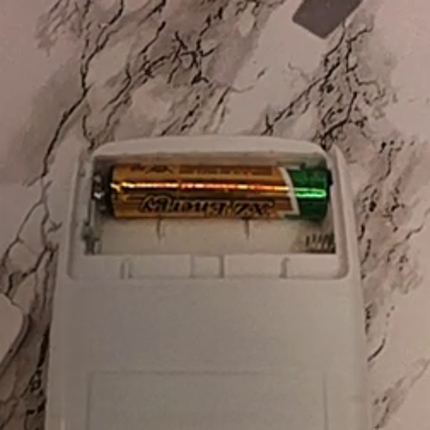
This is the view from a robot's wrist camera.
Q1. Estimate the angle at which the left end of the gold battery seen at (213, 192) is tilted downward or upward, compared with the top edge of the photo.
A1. 1 degree up

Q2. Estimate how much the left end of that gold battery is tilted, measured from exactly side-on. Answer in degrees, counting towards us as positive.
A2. -2

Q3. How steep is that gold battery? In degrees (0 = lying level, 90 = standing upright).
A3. 8 degrees

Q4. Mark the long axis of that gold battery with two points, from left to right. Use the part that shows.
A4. (96, 192) and (329, 197)

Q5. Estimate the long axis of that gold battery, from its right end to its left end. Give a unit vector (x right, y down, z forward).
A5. [-1.00, -0.03, 0.03]

